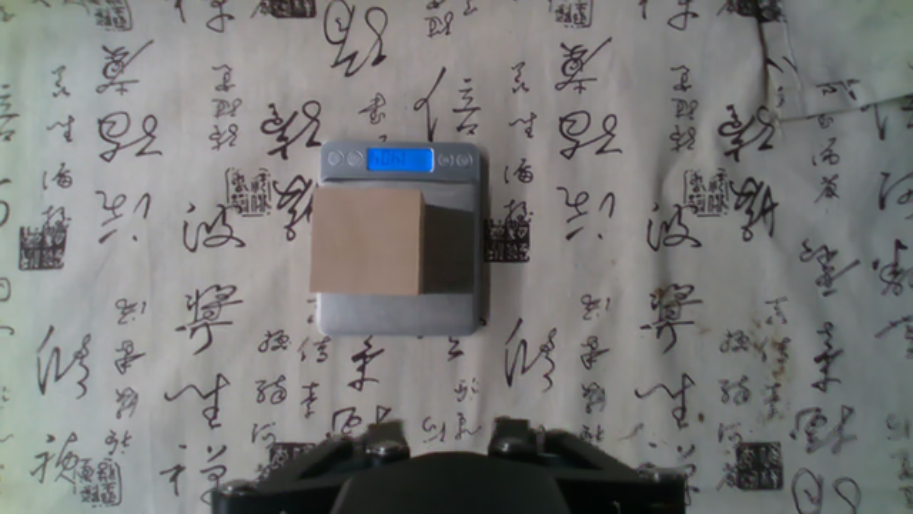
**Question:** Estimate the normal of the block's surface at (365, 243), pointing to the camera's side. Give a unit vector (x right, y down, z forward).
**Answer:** [0.02, -0.08, -1.00]

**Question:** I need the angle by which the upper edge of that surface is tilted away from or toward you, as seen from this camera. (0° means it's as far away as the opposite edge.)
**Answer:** 6 deg away

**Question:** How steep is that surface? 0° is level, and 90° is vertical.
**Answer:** 3 deg

